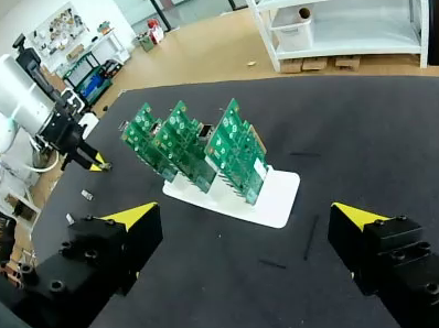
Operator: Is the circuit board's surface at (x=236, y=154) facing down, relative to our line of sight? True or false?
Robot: True
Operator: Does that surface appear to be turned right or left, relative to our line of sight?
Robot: Right
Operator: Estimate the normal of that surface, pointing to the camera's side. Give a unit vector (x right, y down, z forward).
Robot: [0.79, 0.14, -0.60]
